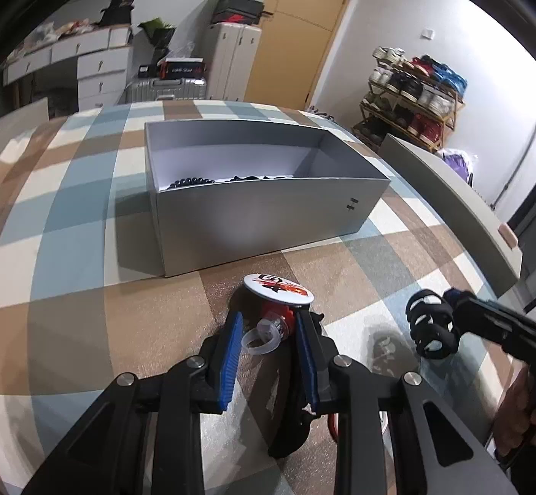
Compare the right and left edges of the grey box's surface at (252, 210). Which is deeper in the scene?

Right.

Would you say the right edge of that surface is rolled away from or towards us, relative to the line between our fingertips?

Away.

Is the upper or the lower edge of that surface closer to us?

Upper.

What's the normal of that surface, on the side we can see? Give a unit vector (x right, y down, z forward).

x=0.45, y=0.73, z=-0.51

